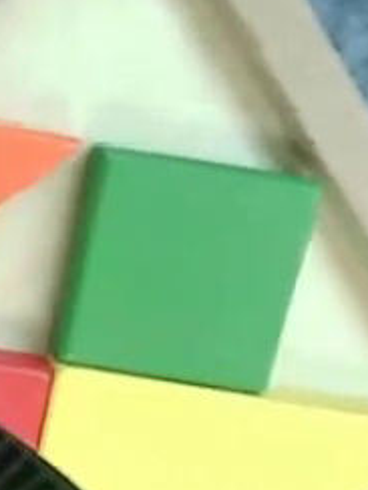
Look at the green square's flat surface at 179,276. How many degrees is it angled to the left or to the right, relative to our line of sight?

17 degrees to the right

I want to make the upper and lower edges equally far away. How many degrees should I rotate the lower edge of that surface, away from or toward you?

turn it 13 degrees toward me

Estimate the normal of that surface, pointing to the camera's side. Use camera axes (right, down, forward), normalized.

[0.29, 0.18, -0.94]

